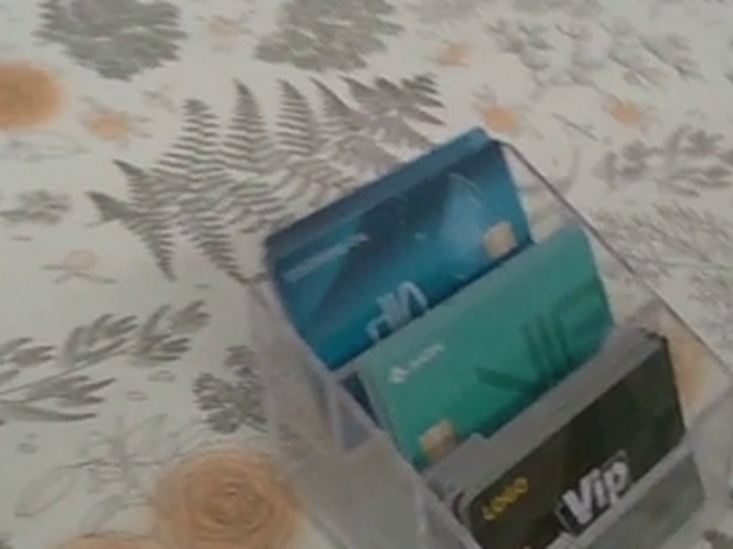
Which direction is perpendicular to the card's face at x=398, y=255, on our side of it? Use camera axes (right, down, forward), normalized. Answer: [0.58, -0.06, -0.81]
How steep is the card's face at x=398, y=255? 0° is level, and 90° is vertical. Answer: 45°
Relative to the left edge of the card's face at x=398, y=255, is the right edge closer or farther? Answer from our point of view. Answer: Farther
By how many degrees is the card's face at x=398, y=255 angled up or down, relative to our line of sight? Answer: 5° up
